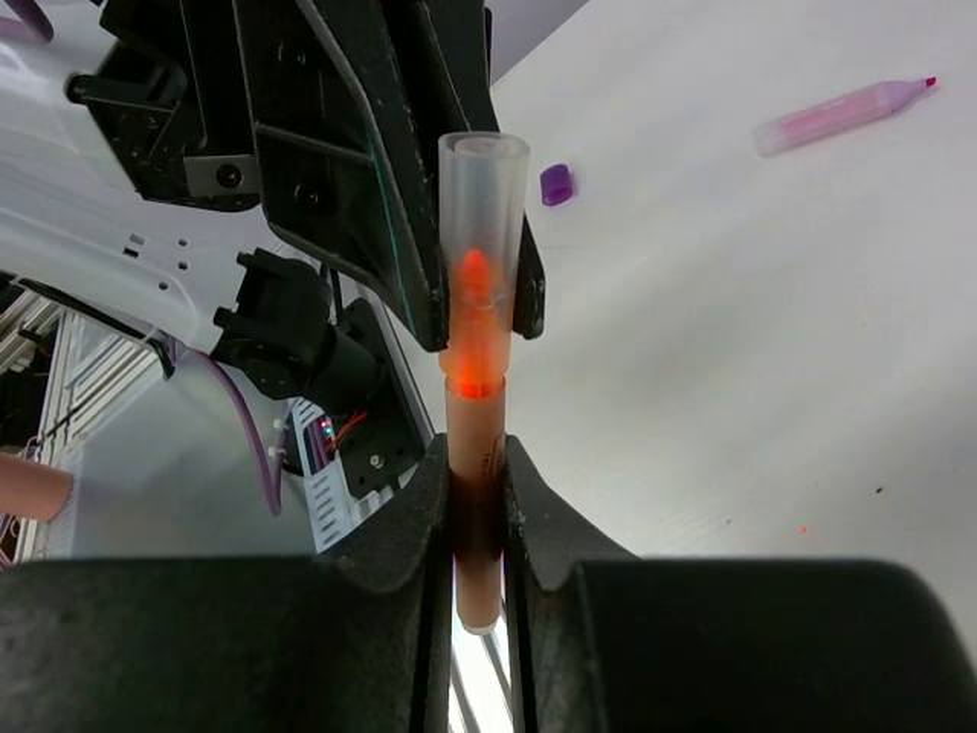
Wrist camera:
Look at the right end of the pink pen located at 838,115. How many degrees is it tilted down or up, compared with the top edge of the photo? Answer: up by 19°
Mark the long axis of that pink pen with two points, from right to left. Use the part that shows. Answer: 935,81 and 755,143
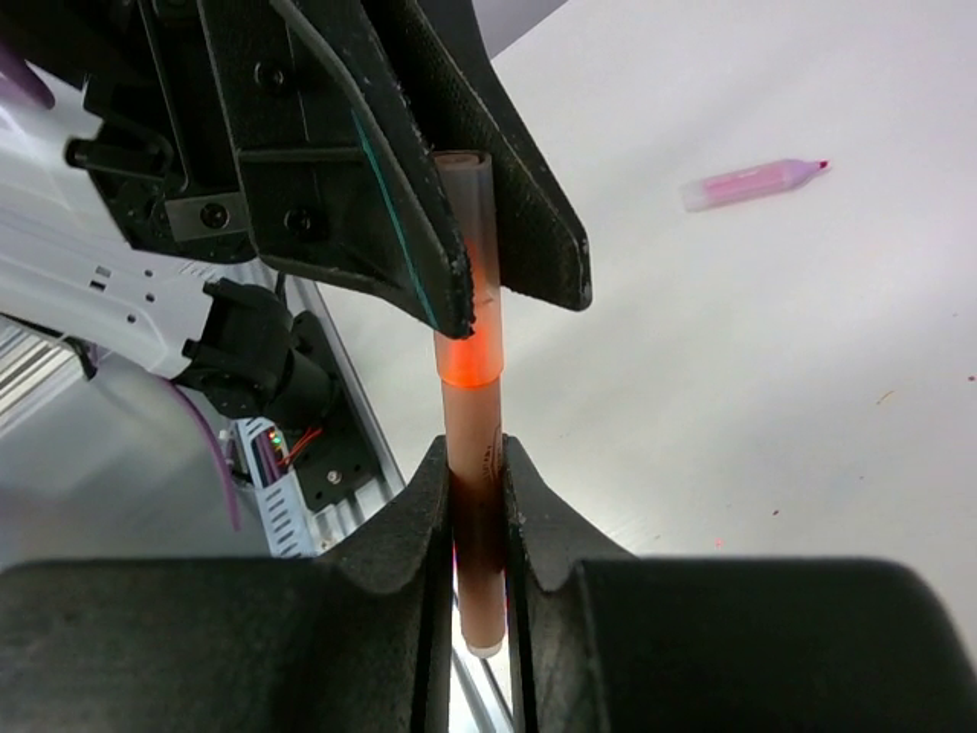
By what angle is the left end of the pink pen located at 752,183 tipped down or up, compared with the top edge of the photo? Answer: down by 13°
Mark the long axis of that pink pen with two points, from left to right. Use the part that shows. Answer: 682,199 and 828,165
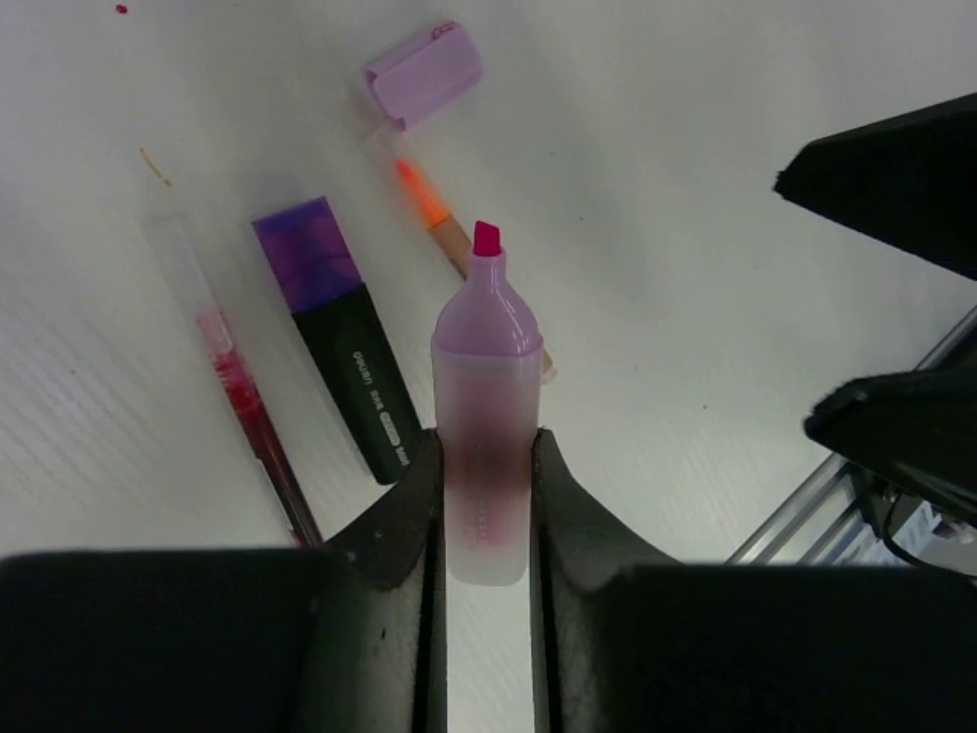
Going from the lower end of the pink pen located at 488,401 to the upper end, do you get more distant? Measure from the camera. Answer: no
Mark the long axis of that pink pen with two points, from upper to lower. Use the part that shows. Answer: 491,222 and 485,585
